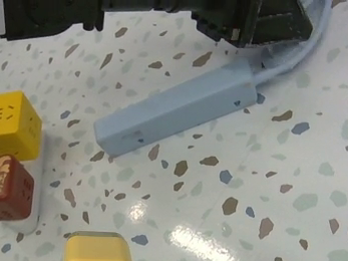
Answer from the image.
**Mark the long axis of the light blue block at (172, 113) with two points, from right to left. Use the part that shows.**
(254, 79) and (98, 143)

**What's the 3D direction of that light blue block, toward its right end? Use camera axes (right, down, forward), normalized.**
x=0.92, y=-0.34, z=-0.18

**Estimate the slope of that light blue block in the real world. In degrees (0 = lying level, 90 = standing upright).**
1 degree.

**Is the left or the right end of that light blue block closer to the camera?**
The right end.

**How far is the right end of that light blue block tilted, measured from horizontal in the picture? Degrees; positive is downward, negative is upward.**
-22

